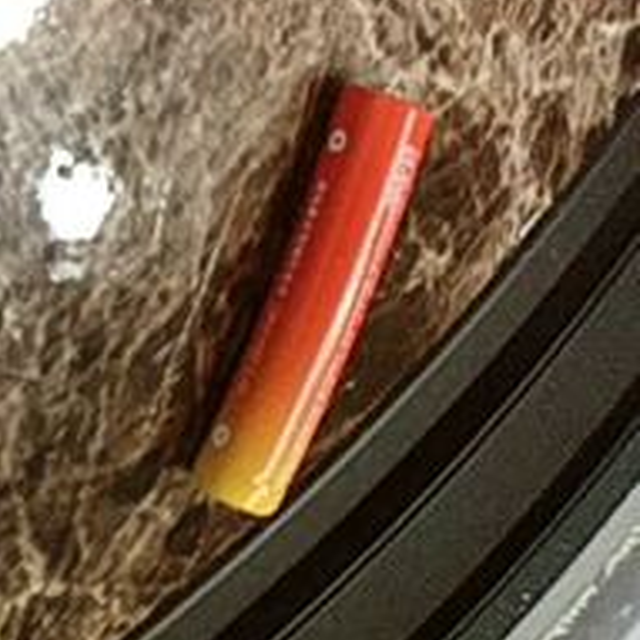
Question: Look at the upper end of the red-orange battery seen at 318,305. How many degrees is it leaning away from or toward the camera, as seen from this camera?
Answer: 3° toward the camera

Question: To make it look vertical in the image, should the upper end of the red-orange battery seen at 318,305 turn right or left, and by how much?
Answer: turn it 21° left

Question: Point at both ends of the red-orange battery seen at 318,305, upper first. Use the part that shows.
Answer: 388,96 and 231,508

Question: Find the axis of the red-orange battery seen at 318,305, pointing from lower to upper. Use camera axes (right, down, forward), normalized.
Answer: [0.37, -0.93, -0.06]

